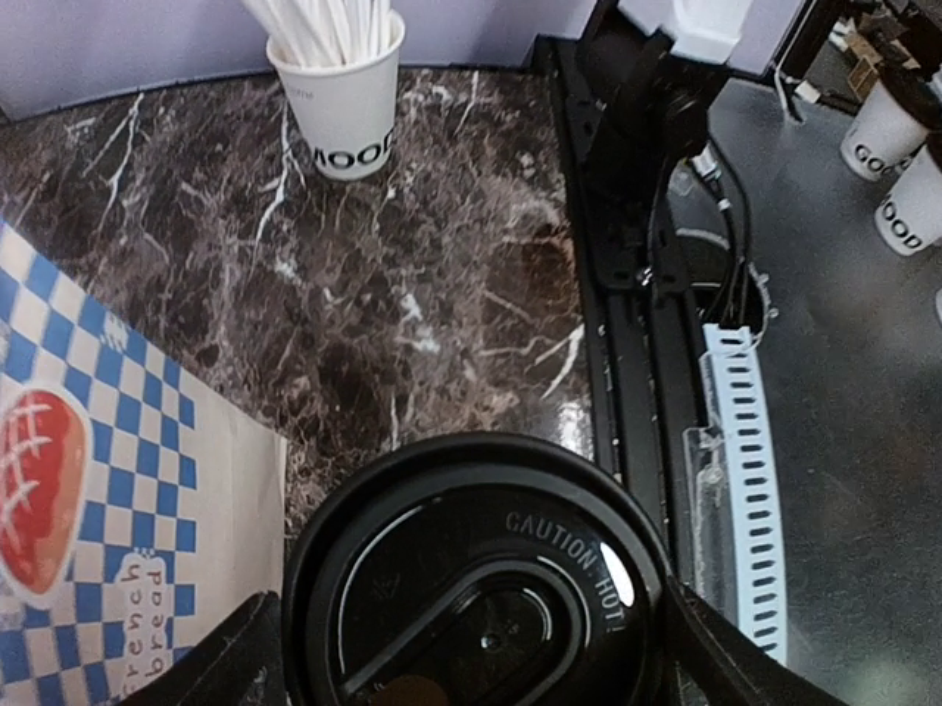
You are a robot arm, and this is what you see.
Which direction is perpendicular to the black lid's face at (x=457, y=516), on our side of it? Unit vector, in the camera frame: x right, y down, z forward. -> x=0.01, y=-0.44, z=-0.90
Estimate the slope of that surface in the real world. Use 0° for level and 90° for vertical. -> 4 deg.
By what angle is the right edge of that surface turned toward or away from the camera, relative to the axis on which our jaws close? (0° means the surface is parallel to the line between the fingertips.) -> 0 deg.
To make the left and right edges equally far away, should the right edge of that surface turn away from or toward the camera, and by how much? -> Turn it away from the camera by 1 deg.
